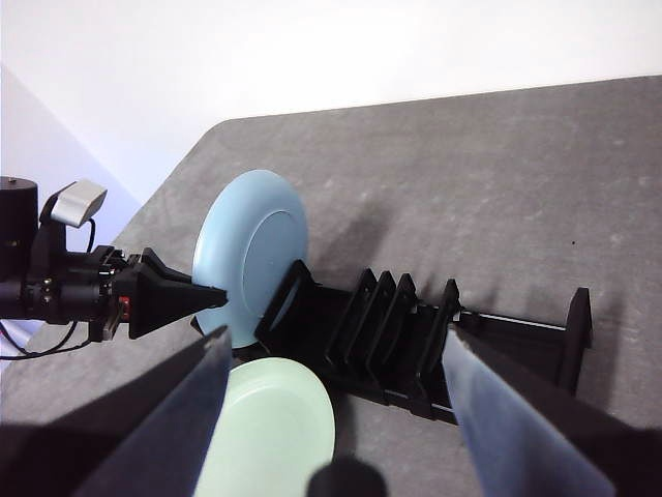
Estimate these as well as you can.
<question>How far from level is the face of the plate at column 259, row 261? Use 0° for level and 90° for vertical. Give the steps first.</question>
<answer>Normal (right, down, forward): x=0.86, y=0.20, z=-0.47
Up: x=-0.41, y=-0.62, z=-0.67
Result: 81°.</answer>
